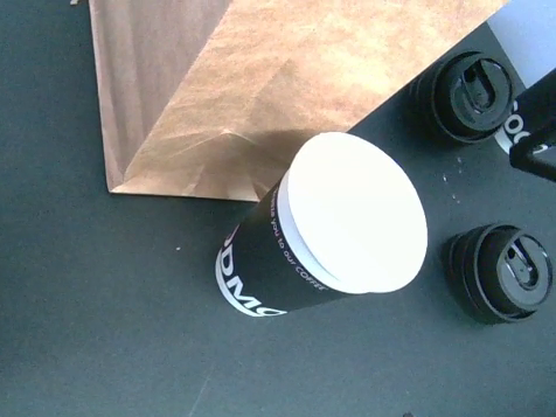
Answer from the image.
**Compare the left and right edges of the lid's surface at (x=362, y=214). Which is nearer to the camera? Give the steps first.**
Normal (right, down, forward): (0.51, -0.39, -0.77)
Result: The left edge

